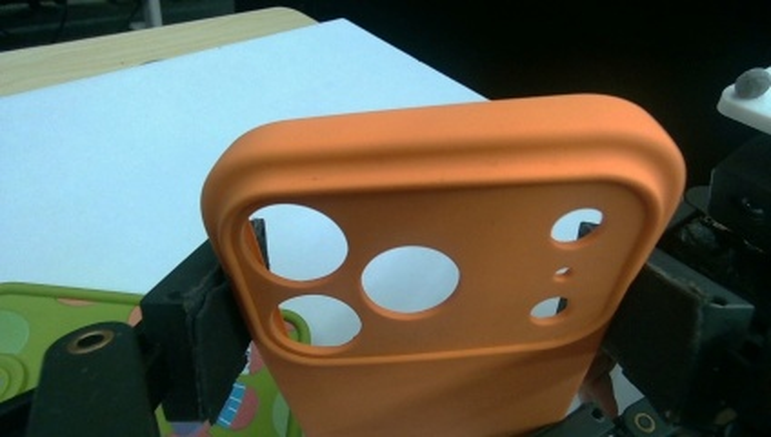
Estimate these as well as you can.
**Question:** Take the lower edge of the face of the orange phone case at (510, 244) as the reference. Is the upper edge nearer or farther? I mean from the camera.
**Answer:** Nearer

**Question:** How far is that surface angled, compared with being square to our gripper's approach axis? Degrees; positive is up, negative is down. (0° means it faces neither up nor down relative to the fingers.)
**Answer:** -20

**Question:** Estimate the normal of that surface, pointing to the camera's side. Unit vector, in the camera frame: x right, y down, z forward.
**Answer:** [0.00, 0.62, -0.79]

